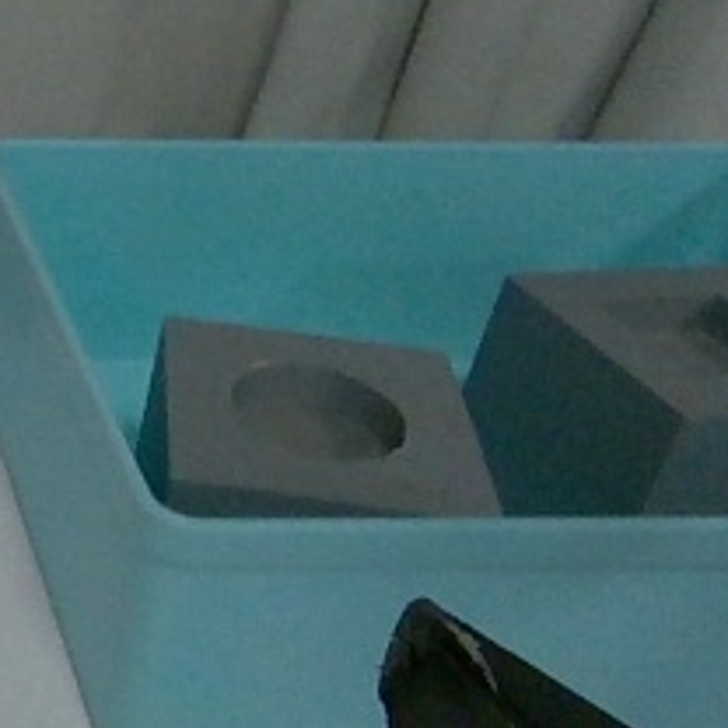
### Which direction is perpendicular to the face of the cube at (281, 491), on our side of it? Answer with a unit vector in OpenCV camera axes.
(0.24, -0.82, -0.51)

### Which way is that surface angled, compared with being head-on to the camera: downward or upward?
up

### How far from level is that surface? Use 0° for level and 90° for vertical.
1 degree

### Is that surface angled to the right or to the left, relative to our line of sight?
right

